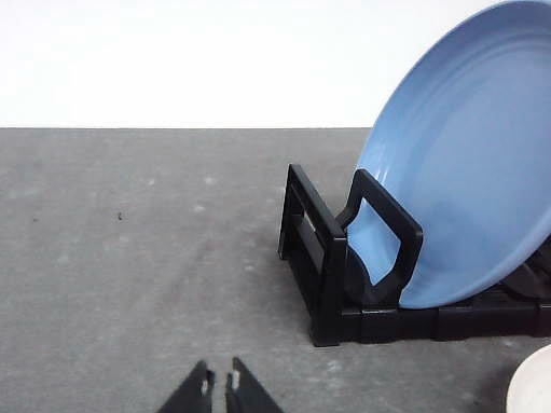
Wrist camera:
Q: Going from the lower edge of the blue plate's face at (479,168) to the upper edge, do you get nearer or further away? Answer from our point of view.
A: further away
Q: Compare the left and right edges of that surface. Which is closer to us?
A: right
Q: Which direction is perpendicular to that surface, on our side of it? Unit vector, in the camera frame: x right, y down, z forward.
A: x=-0.91, y=-0.27, z=-0.32
